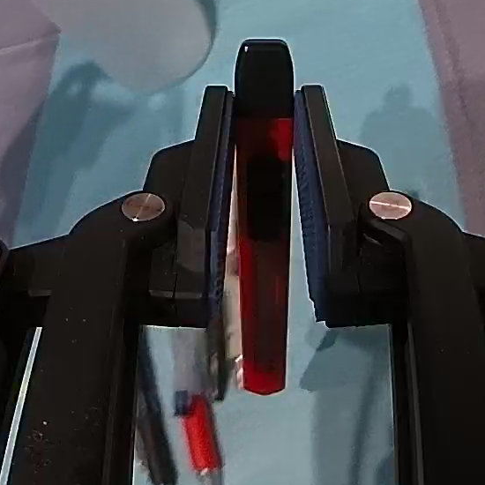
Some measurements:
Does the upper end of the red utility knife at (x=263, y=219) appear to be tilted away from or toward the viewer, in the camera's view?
Toward
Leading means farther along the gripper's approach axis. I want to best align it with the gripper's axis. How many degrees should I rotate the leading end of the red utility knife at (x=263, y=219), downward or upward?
Turn it 70° down
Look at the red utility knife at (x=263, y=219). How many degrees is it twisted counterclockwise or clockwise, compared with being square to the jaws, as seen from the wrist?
1° CCW
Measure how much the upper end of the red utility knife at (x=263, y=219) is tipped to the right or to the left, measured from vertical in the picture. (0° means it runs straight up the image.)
1° left
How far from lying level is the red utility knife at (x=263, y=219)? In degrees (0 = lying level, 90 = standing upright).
38°
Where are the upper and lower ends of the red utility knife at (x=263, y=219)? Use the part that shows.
(x=261, y=40) and (x=266, y=395)
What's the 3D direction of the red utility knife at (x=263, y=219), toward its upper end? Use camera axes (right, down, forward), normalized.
x=-0.02, y=-0.91, z=-0.41
